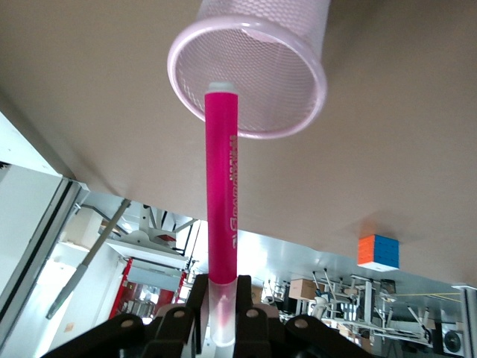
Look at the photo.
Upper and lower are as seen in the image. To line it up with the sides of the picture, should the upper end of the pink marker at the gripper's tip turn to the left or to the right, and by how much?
turn it 1 deg right
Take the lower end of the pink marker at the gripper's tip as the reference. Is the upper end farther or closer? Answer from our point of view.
closer
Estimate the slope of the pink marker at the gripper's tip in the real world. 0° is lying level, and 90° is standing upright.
52 deg
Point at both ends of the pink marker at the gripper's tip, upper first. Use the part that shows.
(220, 82) and (223, 346)
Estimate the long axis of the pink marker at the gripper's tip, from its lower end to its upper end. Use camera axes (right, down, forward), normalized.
x=0.00, y=-0.98, z=-0.18
